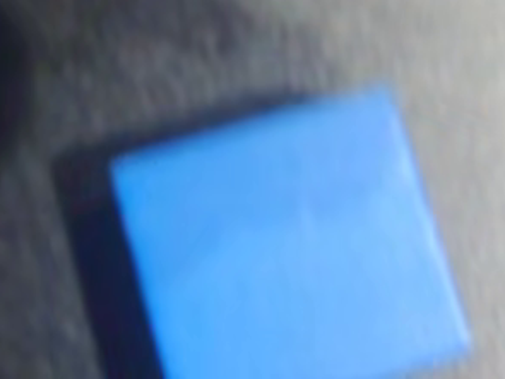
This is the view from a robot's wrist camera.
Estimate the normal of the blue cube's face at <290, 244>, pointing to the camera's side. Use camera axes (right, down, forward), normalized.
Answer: [-0.04, -0.02, -1.00]
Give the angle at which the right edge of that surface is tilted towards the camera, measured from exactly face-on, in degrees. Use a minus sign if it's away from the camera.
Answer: 0
